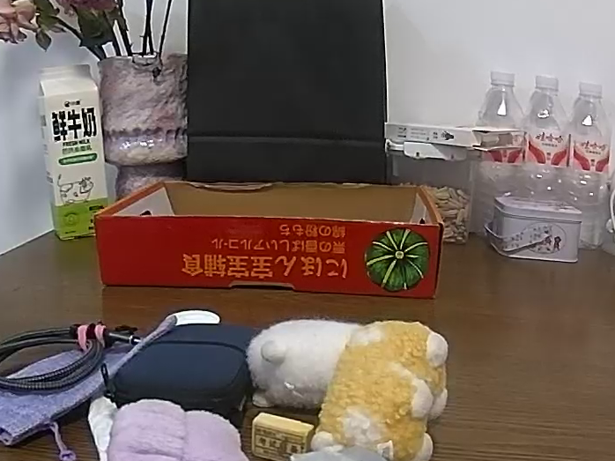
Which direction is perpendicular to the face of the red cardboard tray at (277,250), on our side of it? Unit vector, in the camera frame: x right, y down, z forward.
[-0.09, 0.26, -0.96]
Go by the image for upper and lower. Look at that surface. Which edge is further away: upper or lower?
Lower
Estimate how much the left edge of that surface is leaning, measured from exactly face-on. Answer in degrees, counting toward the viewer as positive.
-8
